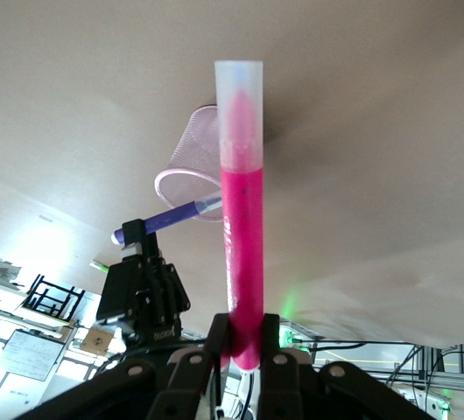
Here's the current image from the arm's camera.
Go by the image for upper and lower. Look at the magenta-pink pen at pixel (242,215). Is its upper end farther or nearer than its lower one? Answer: Nearer
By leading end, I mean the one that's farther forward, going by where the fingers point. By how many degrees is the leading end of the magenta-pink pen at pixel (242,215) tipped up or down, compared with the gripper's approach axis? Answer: Down by 73 degrees
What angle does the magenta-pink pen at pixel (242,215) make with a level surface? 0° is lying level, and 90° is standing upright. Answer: 33 degrees
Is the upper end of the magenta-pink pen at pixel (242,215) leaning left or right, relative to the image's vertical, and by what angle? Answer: Left by 1 degree
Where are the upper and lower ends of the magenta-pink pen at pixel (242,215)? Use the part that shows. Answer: (239,61) and (246,370)
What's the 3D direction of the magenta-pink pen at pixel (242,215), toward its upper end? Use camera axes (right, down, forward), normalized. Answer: x=-0.03, y=-0.92, z=-0.40
